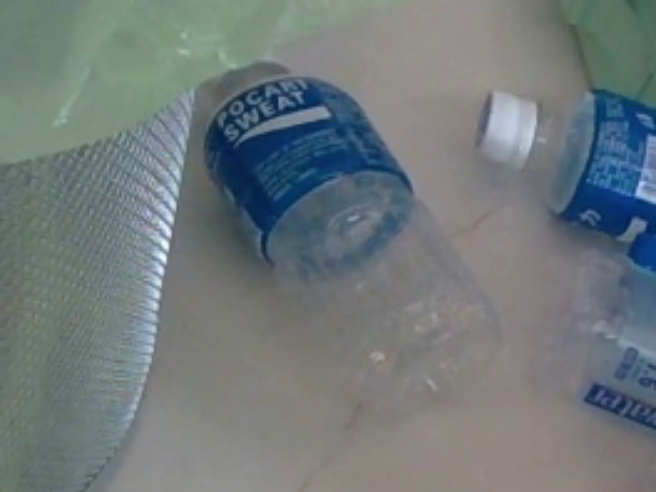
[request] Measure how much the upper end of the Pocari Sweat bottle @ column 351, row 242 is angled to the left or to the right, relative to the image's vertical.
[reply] 34° left.
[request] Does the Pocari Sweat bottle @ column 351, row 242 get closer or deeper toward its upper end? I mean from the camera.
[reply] Deeper.
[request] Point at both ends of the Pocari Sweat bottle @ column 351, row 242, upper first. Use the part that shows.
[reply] column 235, row 70 and column 451, row 391
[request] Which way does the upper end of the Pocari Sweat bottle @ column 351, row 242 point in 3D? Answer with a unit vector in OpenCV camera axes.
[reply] (-0.49, -0.82, 0.30)
